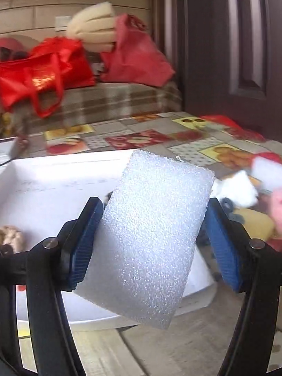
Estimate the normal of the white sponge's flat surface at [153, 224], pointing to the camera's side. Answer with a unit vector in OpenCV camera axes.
[-0.05, -0.38, -0.92]
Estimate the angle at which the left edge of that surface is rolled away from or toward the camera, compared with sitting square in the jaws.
away from the camera by 1 degree
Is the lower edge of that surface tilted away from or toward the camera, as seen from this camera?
toward the camera
